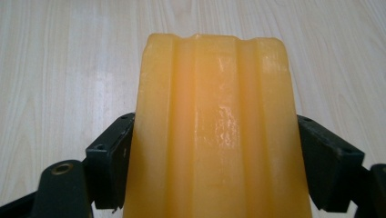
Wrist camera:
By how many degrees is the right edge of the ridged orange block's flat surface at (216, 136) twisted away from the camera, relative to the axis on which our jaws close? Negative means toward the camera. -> -1
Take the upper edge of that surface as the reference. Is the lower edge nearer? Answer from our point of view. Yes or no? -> Yes.
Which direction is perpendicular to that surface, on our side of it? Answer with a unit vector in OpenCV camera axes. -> [0.00, -0.28, -0.96]
